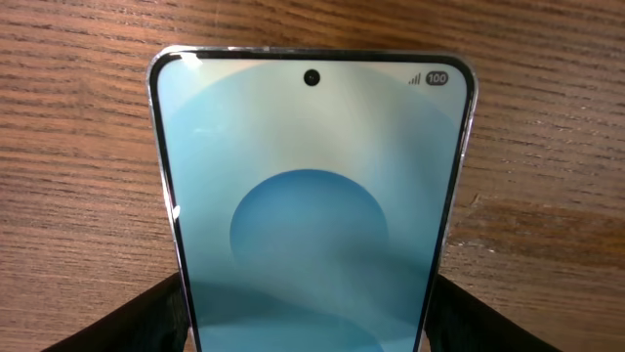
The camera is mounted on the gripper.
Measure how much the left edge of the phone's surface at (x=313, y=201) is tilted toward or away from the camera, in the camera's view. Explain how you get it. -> Normal (right, down, forward): [0.01, 0.35, -0.94]
Result: Toward the camera by 1 degree
